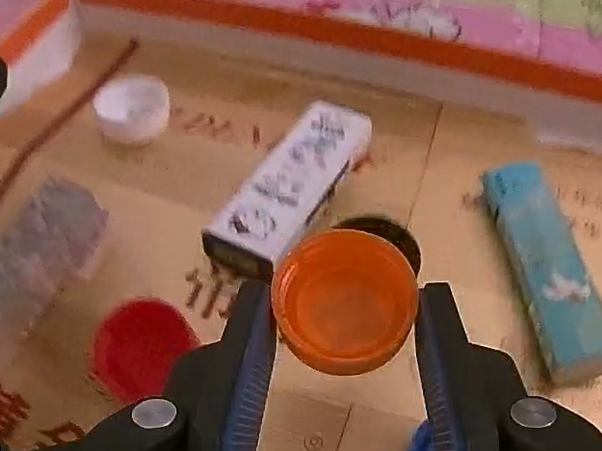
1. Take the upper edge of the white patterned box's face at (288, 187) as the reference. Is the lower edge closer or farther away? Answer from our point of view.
Closer
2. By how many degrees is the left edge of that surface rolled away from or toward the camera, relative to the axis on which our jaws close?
Toward by 5 degrees
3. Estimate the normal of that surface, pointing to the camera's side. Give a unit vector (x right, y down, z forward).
(0.03, -0.65, -0.76)
